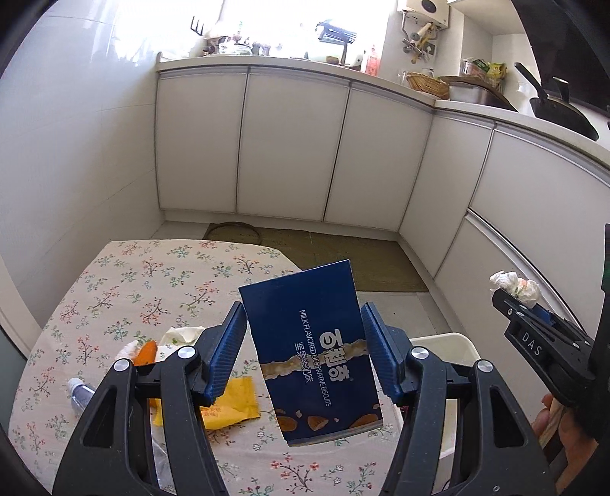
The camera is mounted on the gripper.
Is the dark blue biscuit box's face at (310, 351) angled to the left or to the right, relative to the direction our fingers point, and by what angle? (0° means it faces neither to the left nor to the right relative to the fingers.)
3 deg left
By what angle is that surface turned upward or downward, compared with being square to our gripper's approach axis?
25 deg up
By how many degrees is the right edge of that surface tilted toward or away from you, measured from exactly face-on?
0 deg
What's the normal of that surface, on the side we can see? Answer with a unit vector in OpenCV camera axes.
(-0.02, -0.18, -0.98)
